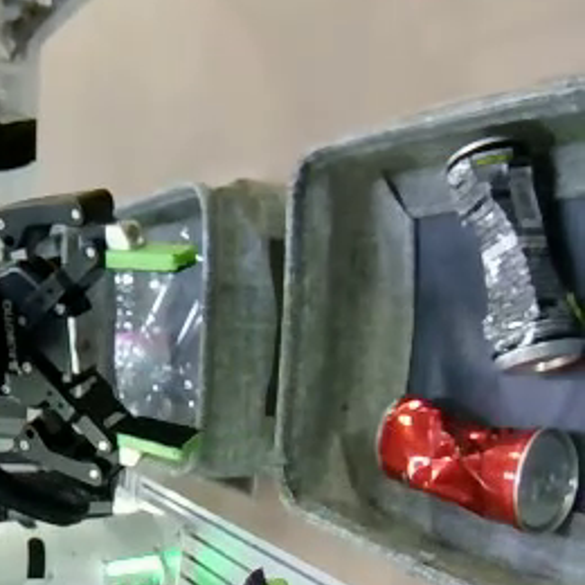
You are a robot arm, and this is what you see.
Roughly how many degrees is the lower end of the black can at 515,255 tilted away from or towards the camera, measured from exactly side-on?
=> 4° towards
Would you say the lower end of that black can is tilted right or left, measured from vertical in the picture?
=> Right
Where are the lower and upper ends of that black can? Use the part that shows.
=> 538,375 and 482,138
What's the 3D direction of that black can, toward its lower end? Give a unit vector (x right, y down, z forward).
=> x=0.22, y=0.97, z=-0.09
